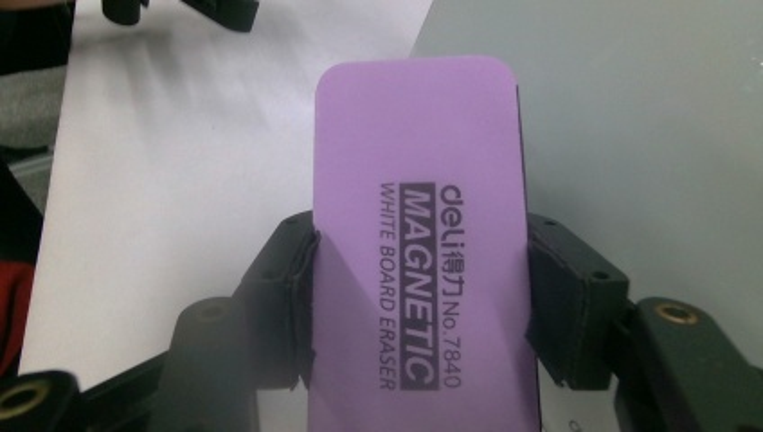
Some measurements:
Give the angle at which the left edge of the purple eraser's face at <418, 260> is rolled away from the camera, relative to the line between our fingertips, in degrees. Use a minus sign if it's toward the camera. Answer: 6
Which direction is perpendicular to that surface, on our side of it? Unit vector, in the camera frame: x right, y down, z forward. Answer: [-0.09, -0.15, -0.99]
